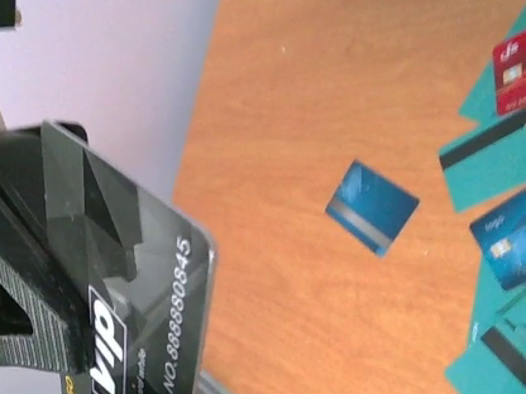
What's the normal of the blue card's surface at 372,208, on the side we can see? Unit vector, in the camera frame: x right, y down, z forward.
[-0.79, -0.21, -0.57]
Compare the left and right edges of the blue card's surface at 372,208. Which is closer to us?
The right edge.
